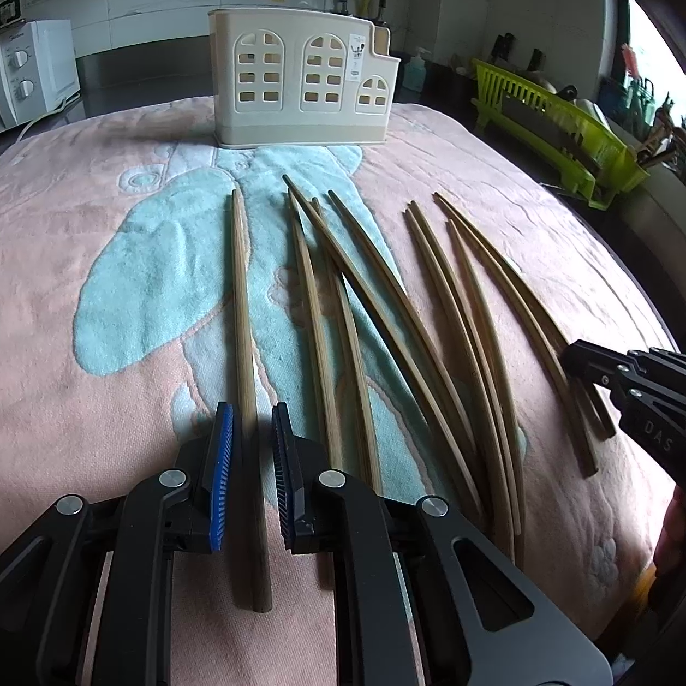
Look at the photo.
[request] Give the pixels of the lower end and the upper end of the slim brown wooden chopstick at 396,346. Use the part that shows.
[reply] 481,528 and 282,176
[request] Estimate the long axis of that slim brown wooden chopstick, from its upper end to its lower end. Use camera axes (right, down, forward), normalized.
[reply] (0.42, 0.80, -0.43)
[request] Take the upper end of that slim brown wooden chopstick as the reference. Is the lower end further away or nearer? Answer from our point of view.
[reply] nearer
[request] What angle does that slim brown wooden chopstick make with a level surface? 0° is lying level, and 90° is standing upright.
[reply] 2°
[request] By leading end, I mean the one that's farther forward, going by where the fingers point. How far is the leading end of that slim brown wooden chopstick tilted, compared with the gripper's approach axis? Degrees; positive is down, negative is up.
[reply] -39
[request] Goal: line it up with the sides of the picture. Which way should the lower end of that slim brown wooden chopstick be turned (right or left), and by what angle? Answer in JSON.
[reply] {"turn": "left", "degrees": 29}
